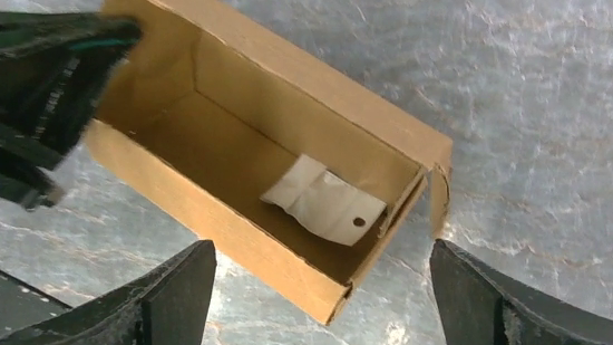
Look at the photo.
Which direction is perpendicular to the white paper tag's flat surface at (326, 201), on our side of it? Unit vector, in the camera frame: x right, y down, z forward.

[0.16, -0.60, -0.78]

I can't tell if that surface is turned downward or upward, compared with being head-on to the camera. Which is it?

Up.

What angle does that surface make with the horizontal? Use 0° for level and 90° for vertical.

42 deg.

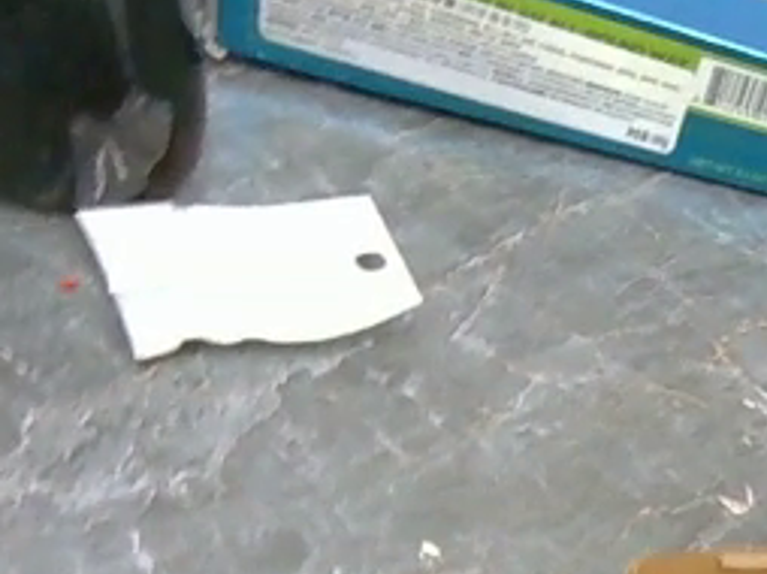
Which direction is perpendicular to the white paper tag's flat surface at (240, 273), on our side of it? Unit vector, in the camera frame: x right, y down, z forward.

[0.03, -0.73, -0.68]

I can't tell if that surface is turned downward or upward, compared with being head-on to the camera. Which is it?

Up.

